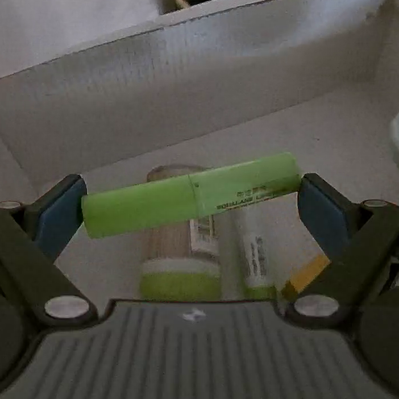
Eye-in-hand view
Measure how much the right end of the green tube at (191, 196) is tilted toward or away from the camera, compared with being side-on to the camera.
Away by 6°.
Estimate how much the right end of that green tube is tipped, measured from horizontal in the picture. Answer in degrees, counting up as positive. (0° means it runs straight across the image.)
13
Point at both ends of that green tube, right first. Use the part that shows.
(299, 168) and (83, 219)
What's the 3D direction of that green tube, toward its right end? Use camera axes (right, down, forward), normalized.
x=0.97, y=-0.23, z=0.11
